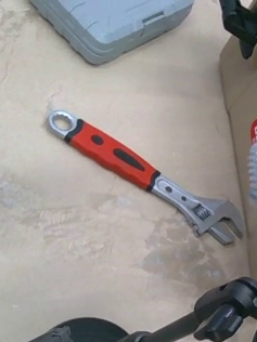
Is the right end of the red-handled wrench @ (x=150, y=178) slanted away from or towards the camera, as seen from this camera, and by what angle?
6 degrees away from the camera.
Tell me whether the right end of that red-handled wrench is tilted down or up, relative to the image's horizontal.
Down.
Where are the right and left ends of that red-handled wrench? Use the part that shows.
(x=241, y=236) and (x=49, y=115)
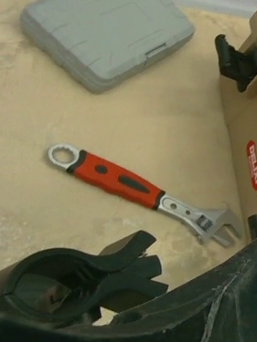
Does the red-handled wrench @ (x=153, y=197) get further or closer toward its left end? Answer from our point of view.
Closer.
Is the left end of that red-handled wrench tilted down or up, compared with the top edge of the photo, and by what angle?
25 degrees up.
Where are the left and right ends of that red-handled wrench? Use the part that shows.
(x=49, y=148) and (x=240, y=238)
